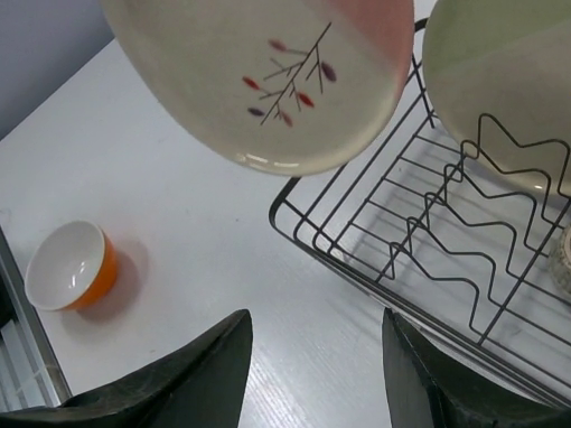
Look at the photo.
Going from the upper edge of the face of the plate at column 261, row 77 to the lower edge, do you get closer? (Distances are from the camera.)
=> No.
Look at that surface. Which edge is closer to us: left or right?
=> Right.
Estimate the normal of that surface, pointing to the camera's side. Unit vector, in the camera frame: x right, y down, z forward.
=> x=-0.40, y=0.59, z=-0.70
